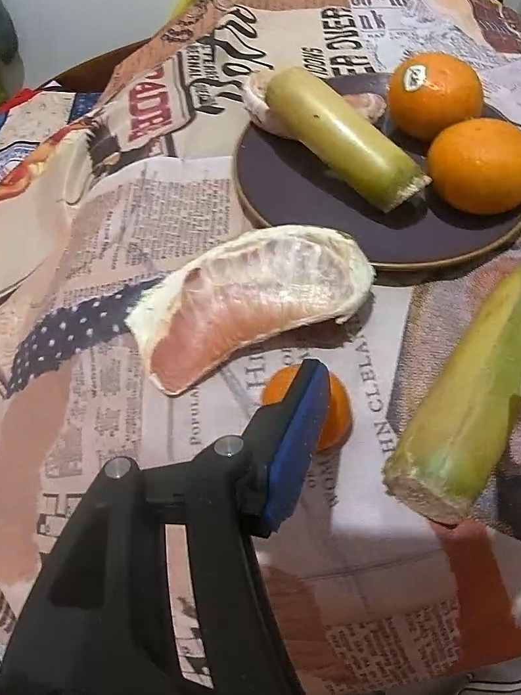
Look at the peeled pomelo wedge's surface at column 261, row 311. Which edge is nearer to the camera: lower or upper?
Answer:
The lower edge
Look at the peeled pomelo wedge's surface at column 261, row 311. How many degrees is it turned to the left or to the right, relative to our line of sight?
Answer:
16 degrees to the left
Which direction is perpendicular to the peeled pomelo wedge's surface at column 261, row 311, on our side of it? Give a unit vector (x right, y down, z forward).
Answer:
[-0.28, -0.09, -0.96]
